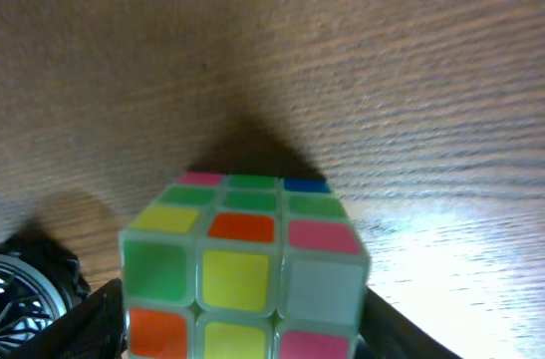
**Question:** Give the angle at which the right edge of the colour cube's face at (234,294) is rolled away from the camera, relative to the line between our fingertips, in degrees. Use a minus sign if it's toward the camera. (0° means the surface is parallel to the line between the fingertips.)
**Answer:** -8

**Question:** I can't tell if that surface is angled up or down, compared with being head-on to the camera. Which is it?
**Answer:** down

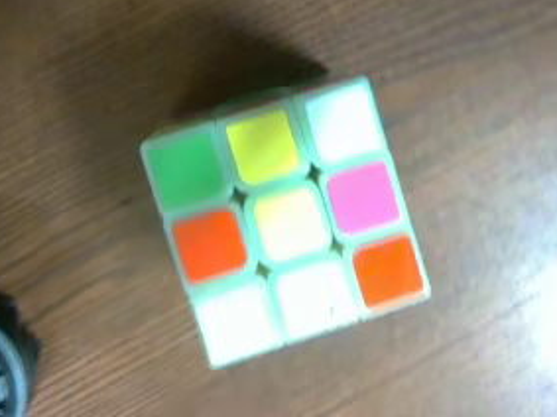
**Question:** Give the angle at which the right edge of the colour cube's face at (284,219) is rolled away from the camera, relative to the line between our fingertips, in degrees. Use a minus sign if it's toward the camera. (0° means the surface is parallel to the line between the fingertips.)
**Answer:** 4

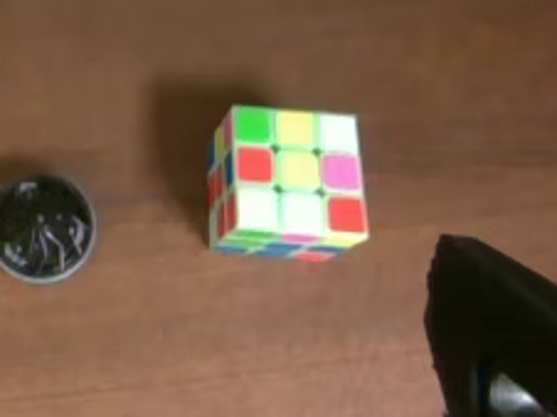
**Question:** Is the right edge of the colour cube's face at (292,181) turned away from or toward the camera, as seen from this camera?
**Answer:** away from the camera

